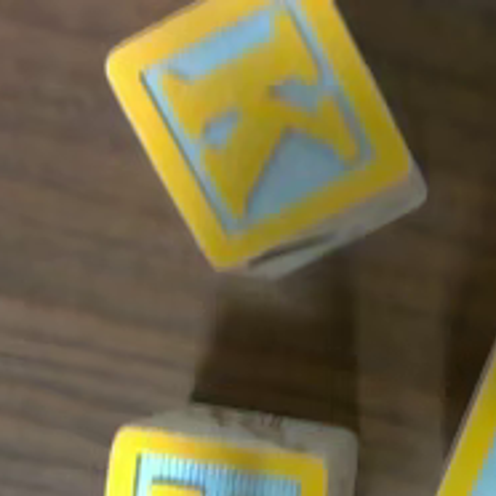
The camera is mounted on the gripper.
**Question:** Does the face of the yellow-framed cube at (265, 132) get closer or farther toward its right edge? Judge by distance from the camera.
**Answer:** closer

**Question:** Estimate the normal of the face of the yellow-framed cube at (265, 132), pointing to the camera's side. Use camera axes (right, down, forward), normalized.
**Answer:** (-0.25, -0.05, -0.97)

